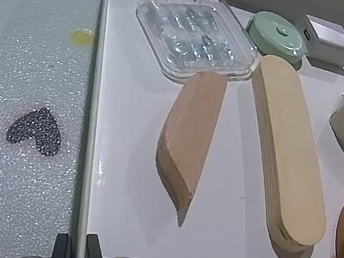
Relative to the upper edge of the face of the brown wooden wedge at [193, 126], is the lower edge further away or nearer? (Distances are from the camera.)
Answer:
nearer
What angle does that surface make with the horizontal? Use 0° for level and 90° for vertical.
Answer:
2°
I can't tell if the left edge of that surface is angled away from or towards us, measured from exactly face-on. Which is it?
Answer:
towards
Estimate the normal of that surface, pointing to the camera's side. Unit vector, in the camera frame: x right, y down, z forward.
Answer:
x=0.36, y=-0.50, z=-0.79
